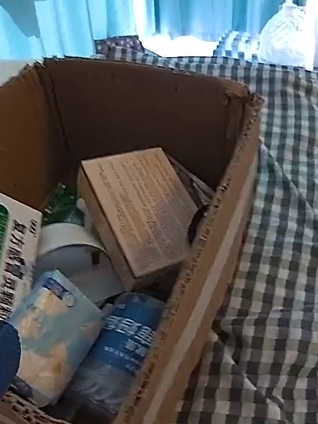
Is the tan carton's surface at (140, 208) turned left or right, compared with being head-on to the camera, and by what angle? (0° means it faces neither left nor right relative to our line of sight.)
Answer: Right by 17°.
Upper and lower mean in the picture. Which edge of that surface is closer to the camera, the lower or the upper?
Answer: Lower.
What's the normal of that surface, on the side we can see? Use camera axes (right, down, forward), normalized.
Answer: x=0.26, y=-0.63, z=-0.74
